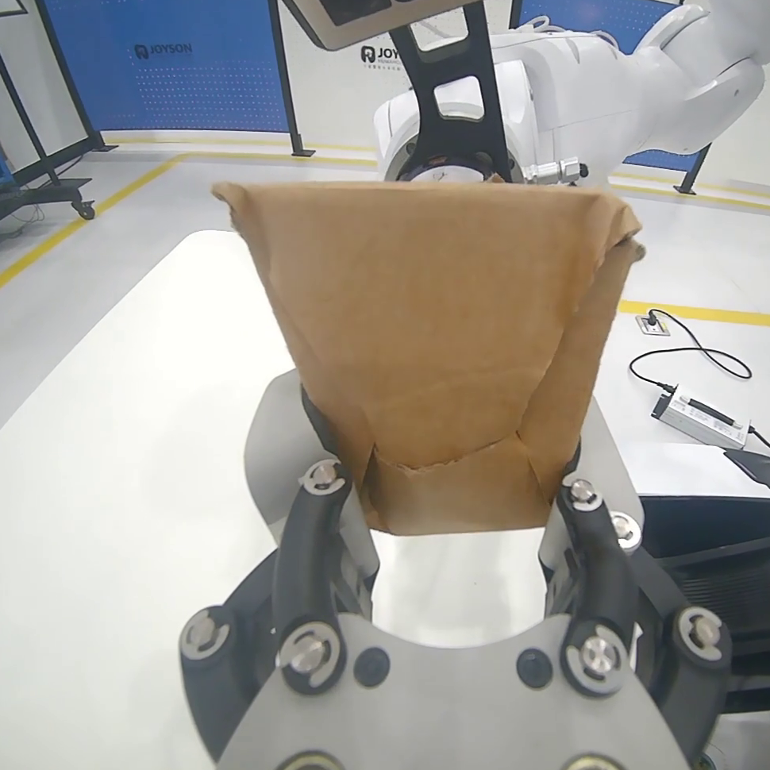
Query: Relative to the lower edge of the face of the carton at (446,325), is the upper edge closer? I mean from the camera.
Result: yes
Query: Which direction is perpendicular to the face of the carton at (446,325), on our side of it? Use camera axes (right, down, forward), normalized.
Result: (-0.13, 0.53, -0.83)
